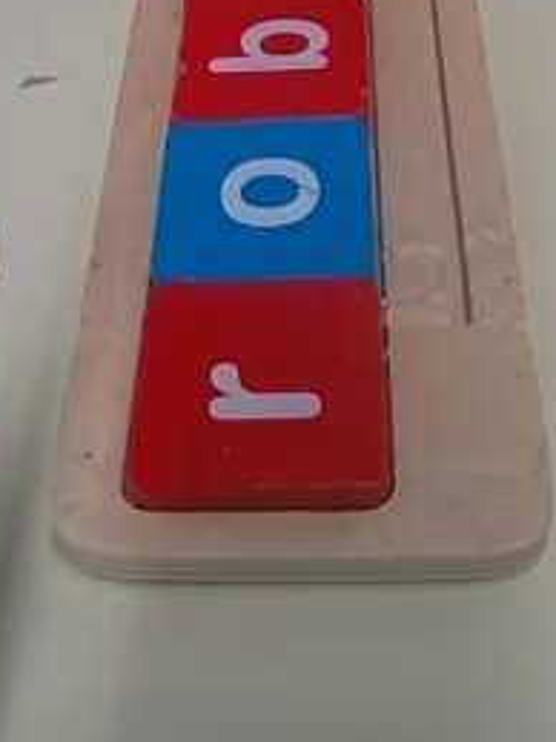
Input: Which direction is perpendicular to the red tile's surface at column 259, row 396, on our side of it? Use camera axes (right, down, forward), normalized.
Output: [-0.06, -0.50, -0.86]
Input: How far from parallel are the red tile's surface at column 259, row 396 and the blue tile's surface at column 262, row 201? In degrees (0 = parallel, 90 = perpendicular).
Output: 5°
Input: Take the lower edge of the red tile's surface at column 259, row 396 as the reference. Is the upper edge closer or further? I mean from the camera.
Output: further
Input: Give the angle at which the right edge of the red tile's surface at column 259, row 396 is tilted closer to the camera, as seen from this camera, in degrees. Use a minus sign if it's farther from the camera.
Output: 5
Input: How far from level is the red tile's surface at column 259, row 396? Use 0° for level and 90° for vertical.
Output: 2°
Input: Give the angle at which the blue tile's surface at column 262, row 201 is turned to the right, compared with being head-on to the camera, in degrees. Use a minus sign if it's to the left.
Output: -5
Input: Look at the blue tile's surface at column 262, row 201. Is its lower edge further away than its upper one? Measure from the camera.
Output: no
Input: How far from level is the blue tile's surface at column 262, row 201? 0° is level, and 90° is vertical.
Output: 2°
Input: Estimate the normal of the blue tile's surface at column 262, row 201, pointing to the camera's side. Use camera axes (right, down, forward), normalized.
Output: [-0.06, -0.57, -0.82]
